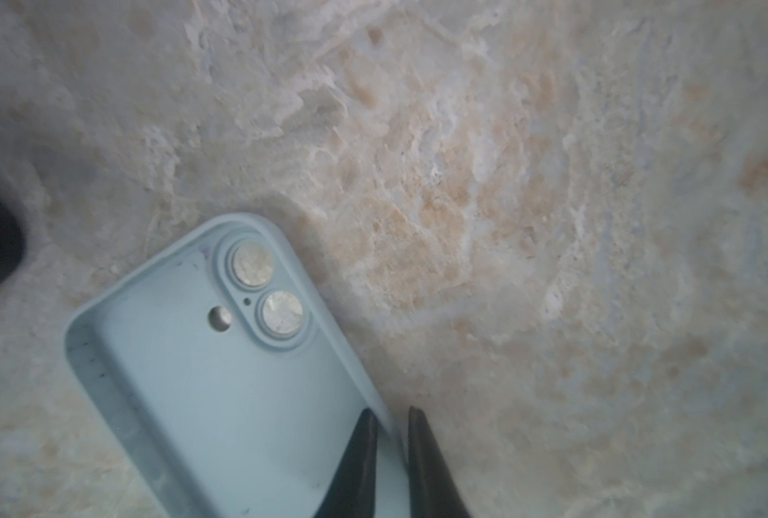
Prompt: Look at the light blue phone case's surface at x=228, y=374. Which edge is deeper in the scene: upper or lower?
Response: Lower

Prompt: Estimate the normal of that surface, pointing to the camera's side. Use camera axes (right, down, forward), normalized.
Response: [-0.03, 0.08, -1.00]

